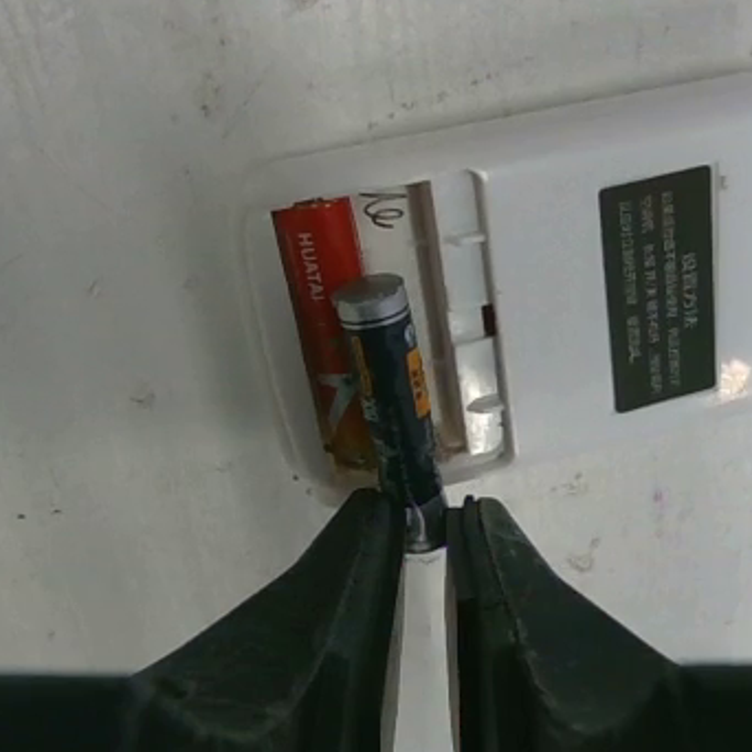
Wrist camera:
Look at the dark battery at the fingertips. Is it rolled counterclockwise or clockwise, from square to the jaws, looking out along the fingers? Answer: counterclockwise
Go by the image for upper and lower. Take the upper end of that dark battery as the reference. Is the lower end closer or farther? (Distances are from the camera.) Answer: farther
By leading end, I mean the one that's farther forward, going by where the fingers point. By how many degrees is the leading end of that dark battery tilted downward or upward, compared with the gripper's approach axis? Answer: upward by 67 degrees
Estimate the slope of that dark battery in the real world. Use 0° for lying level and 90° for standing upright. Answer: 3 degrees
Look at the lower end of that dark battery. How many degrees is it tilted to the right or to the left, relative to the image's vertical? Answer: to the right by 12 degrees
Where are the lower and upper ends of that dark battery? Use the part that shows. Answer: (428,551) and (368,275)
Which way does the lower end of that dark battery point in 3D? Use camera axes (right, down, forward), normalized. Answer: x=0.20, y=0.89, z=0.42
